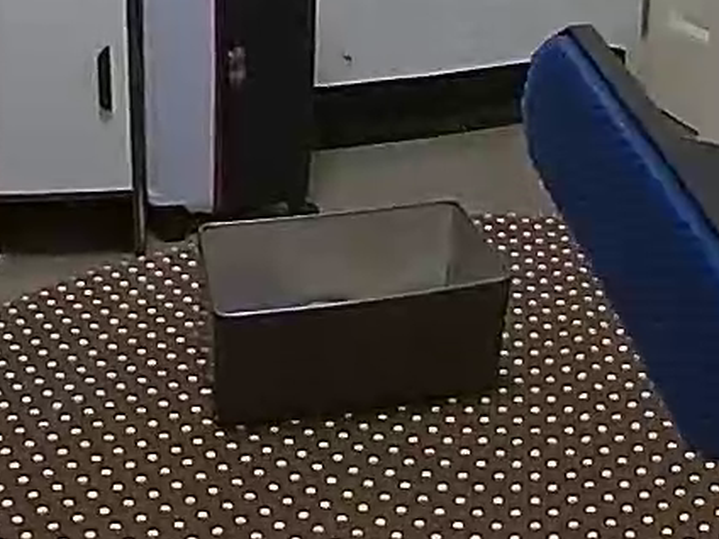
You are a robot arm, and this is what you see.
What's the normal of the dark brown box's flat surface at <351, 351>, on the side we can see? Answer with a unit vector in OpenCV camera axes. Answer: (0.24, 0.48, -0.84)
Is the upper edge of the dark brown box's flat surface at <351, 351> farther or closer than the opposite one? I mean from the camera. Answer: closer
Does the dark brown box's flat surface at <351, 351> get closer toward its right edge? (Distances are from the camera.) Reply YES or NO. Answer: NO
